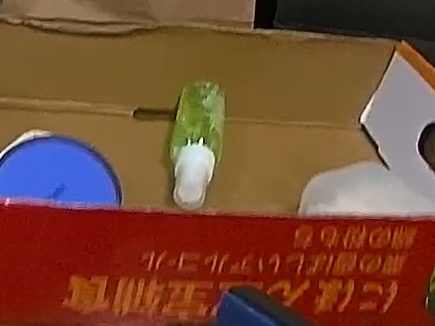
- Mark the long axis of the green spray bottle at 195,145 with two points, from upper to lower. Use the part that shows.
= 201,80 and 187,209
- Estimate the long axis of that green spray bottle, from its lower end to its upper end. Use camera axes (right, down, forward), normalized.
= [0.04, -0.59, 0.80]
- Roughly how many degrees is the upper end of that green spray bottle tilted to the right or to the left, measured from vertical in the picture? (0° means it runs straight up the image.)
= To the right by 6°.
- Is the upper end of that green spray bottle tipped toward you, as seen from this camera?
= No.
